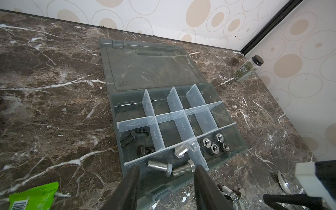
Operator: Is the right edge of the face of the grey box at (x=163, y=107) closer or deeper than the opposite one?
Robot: Deeper
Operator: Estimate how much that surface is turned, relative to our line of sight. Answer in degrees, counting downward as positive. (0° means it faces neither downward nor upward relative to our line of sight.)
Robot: -30
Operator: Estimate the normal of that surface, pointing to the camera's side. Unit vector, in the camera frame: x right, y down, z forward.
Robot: x=0.35, y=-0.49, z=-0.80
